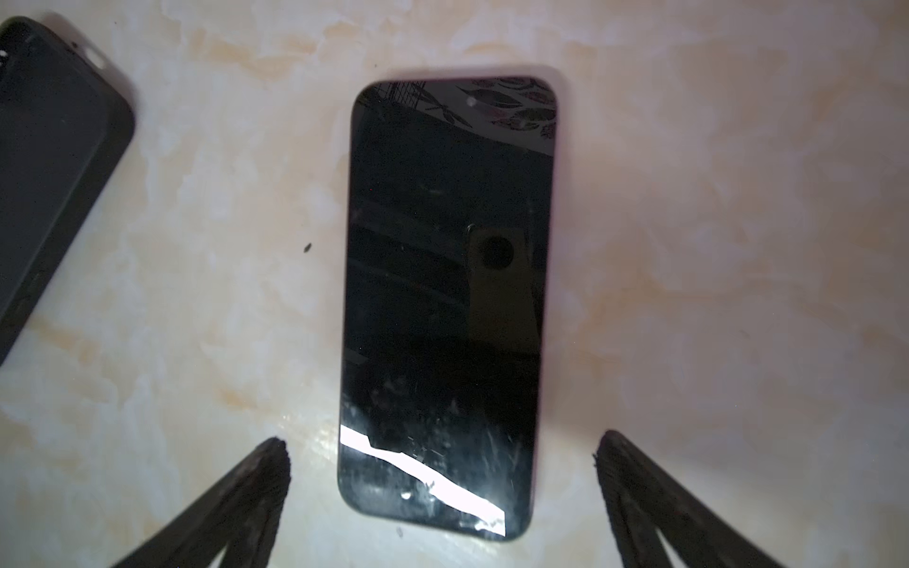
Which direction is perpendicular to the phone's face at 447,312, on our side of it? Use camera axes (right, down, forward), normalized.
[-0.13, 0.08, -0.99]
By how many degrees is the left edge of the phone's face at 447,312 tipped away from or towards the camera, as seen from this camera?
9° away
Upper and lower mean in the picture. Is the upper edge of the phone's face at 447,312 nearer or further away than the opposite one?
nearer
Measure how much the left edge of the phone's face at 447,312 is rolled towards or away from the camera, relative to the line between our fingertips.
10° away
